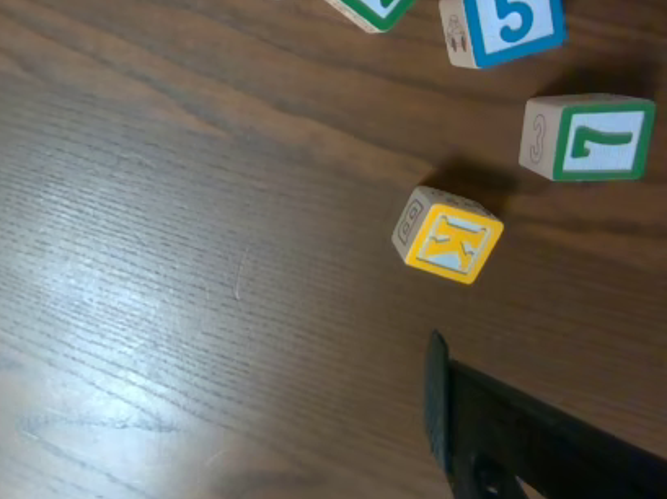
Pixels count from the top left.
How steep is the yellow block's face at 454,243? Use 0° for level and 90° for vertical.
0 deg
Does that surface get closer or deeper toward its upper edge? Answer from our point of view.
closer
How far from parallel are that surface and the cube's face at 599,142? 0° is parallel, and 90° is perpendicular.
2 deg
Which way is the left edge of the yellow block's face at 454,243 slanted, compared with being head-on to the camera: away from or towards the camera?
towards the camera
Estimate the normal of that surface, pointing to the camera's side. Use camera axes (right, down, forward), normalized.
(0.11, 0.36, -0.93)
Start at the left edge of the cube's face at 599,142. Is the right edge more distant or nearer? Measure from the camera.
more distant
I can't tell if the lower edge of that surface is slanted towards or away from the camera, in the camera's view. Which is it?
away from the camera
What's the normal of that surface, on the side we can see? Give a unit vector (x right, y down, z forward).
(0.09, 0.34, -0.94)
